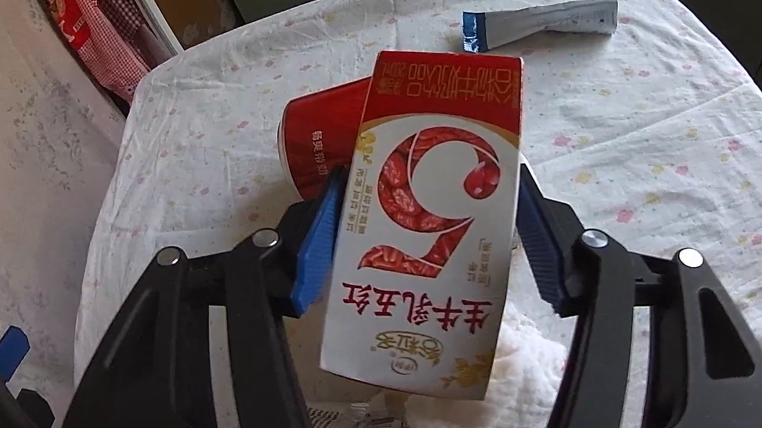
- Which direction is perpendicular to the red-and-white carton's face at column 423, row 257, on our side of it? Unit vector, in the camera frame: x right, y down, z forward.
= x=-0.23, y=-0.16, z=-0.96
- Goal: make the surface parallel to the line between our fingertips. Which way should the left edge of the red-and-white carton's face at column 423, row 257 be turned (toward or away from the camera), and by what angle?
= turn it toward the camera by 6°
